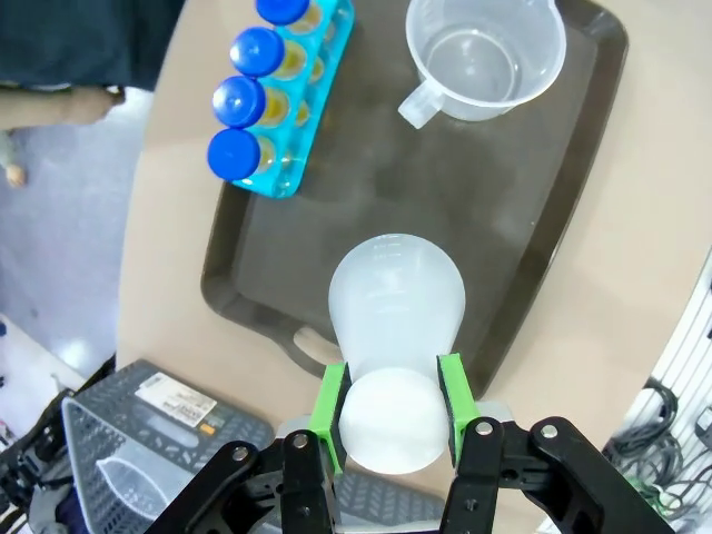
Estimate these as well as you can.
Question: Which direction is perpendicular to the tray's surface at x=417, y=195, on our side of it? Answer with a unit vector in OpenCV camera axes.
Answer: [-0.18, 0.25, -0.95]

